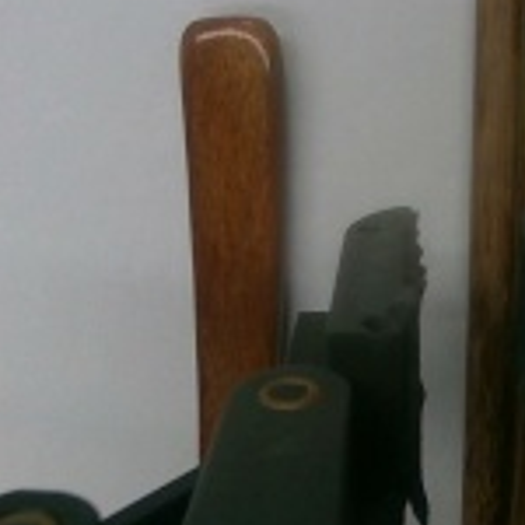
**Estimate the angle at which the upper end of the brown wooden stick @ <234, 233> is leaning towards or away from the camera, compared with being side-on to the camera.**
Towards by 2°

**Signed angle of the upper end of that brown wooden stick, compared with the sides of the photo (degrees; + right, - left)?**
0

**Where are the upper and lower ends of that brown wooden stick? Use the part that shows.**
<234, 18> and <235, 451>

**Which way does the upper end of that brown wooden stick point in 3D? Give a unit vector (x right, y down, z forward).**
[-0.01, -1.00, -0.08]

